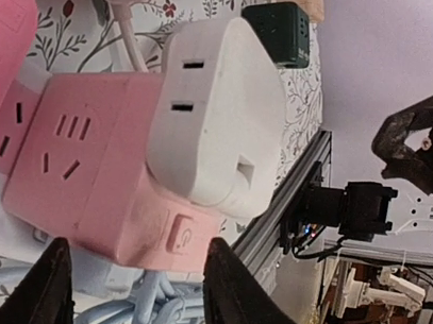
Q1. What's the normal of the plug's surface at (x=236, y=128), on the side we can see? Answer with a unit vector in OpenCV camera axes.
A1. [0.87, 0.13, -0.48]

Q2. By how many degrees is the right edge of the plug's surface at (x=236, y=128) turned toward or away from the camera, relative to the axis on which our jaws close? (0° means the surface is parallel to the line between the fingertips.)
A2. 48 degrees away

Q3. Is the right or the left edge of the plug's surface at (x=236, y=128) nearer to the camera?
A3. Left

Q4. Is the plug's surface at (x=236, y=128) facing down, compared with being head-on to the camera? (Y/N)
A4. Y

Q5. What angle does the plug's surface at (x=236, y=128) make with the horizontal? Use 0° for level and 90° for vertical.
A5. 1 degree

